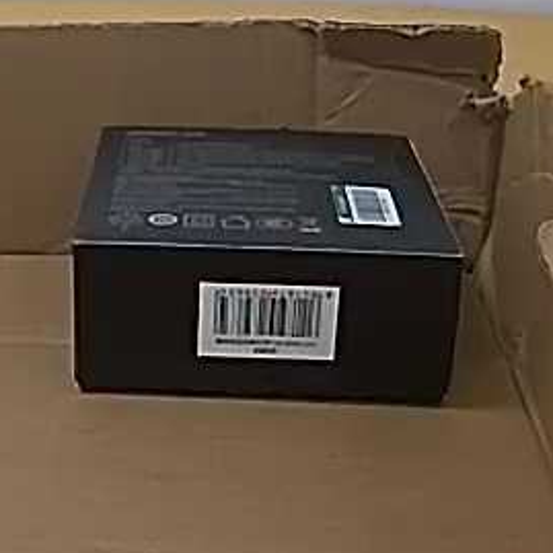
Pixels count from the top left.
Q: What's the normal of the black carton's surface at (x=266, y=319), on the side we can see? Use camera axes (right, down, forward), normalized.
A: (0.04, 0.40, -0.92)
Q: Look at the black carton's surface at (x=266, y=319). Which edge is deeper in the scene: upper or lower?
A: The lower edge.
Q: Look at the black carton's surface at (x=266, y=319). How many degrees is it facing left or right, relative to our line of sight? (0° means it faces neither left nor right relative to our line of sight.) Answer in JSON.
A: {"direction": "right", "degrees": 2}
